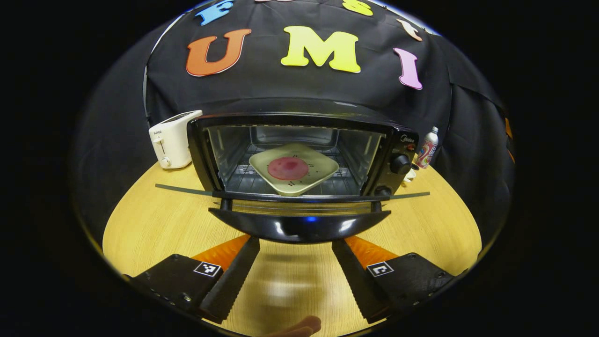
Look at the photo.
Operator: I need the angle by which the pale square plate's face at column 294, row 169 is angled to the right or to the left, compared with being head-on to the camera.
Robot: 2 degrees right
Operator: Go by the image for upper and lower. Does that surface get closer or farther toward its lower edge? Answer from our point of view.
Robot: closer
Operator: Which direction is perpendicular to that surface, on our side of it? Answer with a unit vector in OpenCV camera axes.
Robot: (0.05, -0.73, -0.68)
